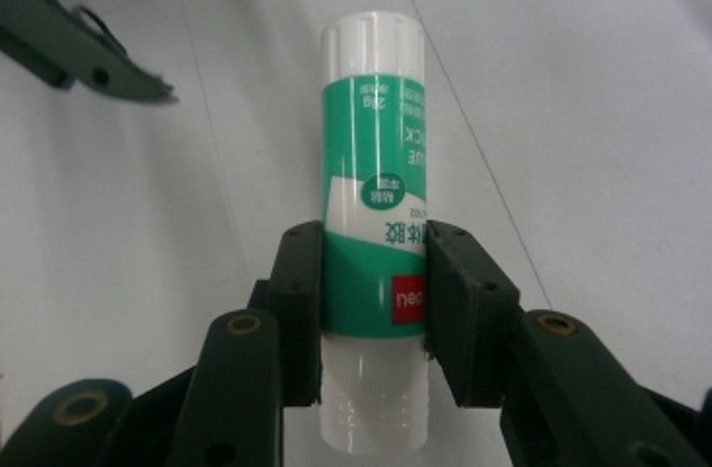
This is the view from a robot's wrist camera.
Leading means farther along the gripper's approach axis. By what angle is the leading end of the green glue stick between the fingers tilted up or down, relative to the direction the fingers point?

up by 73°

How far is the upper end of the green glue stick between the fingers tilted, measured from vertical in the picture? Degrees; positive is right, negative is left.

1

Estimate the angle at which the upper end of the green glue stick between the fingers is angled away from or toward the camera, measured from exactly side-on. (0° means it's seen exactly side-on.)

0°

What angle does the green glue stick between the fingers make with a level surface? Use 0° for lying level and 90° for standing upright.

14°

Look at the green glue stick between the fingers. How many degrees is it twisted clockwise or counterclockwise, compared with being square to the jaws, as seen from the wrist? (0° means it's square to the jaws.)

clockwise by 1°

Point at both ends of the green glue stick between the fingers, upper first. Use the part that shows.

(378, 12) and (372, 455)

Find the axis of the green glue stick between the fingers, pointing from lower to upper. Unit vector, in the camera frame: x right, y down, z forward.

[0.01, -1.00, 0.00]

